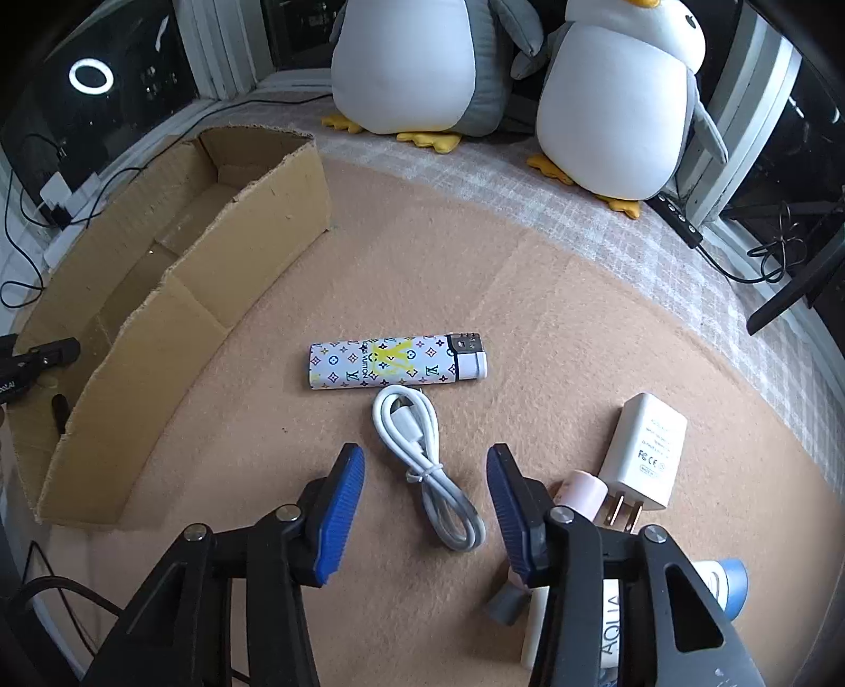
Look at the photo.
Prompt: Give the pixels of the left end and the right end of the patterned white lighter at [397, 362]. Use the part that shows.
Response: [308, 369] and [486, 355]

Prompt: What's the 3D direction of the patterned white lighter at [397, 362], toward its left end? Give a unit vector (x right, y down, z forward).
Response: [-1.00, 0.08, -0.05]

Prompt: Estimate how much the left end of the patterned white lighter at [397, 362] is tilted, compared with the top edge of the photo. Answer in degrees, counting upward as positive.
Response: -5

